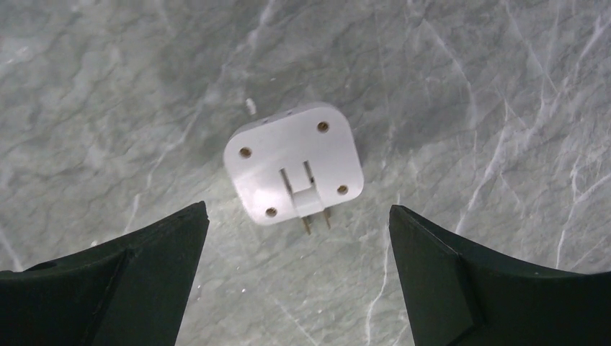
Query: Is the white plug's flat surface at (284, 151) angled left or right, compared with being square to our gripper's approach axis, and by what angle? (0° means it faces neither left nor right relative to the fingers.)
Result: 4 deg right.
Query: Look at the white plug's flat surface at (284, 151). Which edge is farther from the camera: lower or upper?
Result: Lower.
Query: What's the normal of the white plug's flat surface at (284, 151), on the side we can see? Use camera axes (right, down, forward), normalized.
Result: x=0.05, y=0.39, z=-0.92
